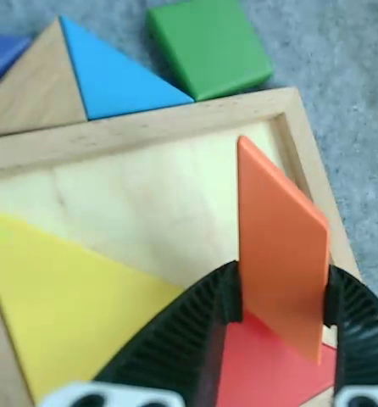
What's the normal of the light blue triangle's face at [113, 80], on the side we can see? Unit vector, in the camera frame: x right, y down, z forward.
x=0.21, y=-0.14, z=-0.97

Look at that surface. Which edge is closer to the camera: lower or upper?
the lower edge

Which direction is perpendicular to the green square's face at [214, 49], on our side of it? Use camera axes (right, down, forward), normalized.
x=0.21, y=-0.13, z=-0.97

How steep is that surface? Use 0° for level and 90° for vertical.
1 degree

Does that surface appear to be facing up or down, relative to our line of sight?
up

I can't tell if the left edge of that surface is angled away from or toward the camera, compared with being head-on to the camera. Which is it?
toward the camera

